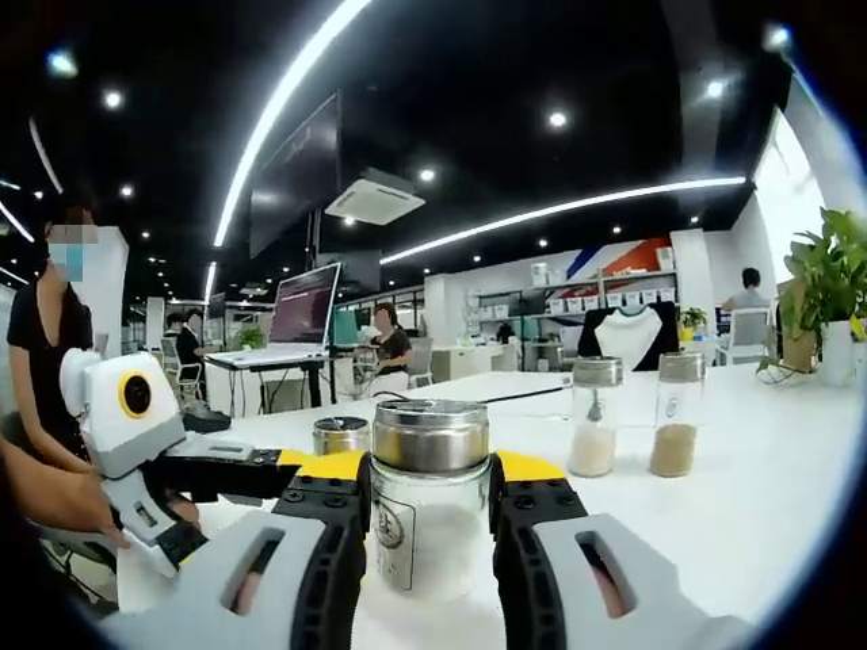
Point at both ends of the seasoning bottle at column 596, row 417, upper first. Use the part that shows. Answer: column 597, row 357 and column 590, row 477
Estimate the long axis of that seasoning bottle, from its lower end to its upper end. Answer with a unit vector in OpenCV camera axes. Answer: x=-0.05, y=-1.00, z=0.05
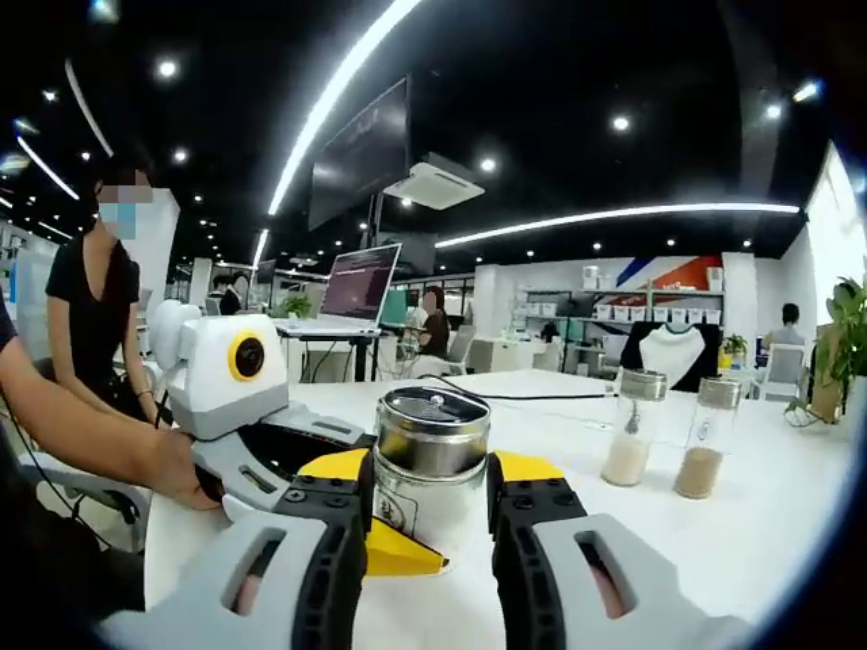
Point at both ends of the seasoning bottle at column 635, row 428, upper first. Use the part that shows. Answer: column 646, row 370 and column 618, row 485
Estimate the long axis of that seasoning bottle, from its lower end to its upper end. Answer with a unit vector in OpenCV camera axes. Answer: x=0.09, y=-1.00, z=0.00
